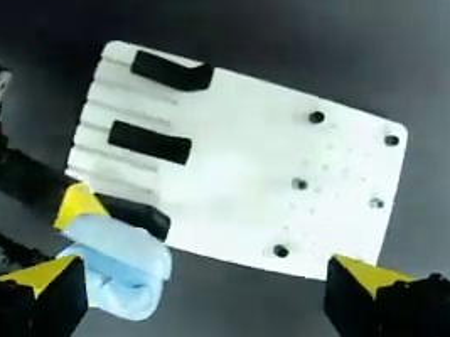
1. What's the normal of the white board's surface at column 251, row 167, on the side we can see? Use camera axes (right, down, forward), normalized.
[0.08, 0.00, -1.00]
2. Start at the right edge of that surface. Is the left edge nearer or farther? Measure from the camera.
nearer
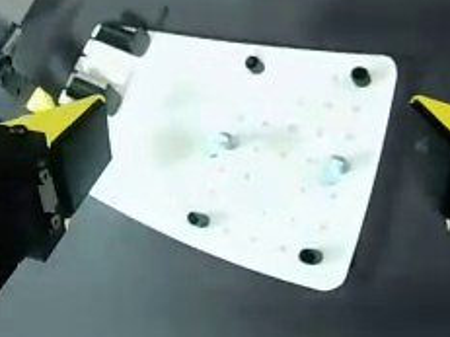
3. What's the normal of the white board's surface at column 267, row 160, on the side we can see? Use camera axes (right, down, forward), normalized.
[-0.45, -0.23, -0.86]
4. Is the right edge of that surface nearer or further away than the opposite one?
nearer
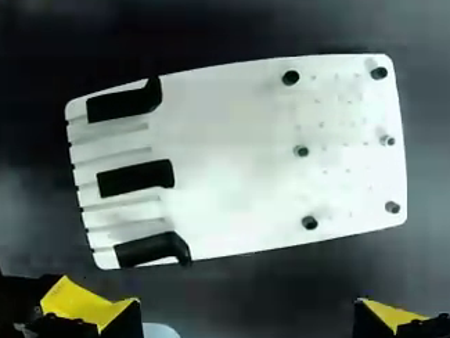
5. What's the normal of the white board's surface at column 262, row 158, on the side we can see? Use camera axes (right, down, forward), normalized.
[-0.04, 0.09, -1.00]
